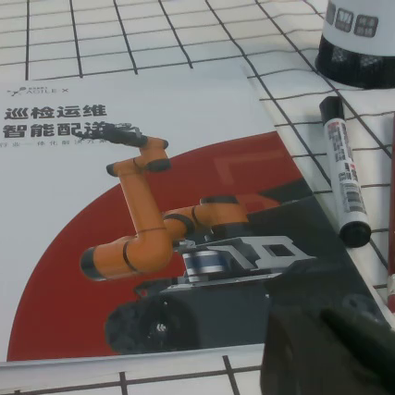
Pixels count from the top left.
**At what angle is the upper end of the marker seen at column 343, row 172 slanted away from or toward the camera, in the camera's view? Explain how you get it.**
Ends: upper column 328, row 97; lower column 357, row 247
Axis, lower to upper (right, down, forward): x=0.07, y=-0.61, z=0.79
Result: 55° away.

